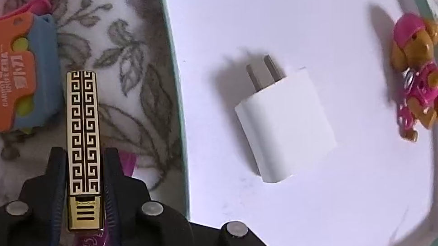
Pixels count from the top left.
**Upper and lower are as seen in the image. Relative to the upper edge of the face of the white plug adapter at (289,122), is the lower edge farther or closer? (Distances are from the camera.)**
Closer.

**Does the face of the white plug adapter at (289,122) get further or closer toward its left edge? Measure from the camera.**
Closer.

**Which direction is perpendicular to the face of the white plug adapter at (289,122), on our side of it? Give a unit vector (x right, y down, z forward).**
(0.21, -0.15, -0.97)

